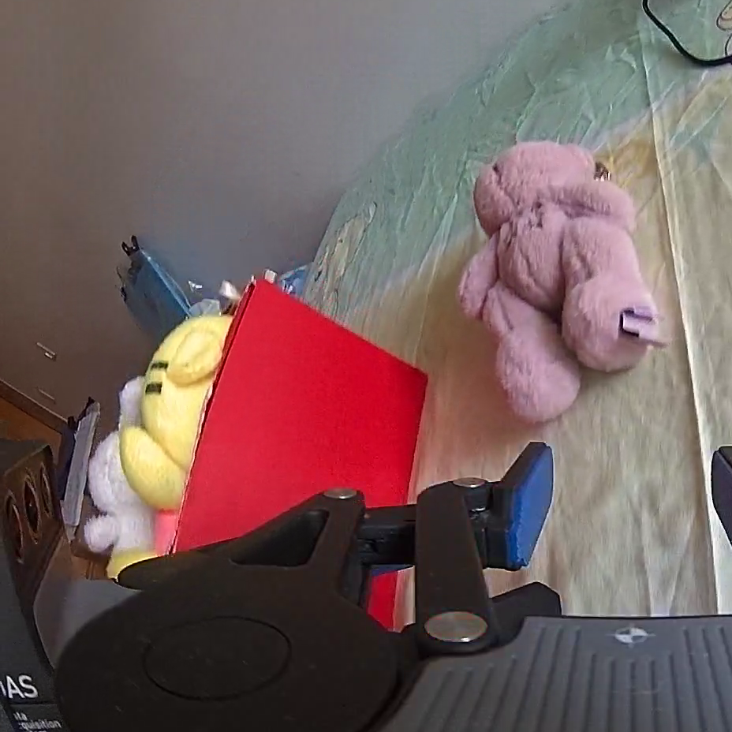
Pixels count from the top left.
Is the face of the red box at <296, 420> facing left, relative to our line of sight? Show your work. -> Normal (right, down, forward): (0.52, -0.27, -0.81)
Result: no
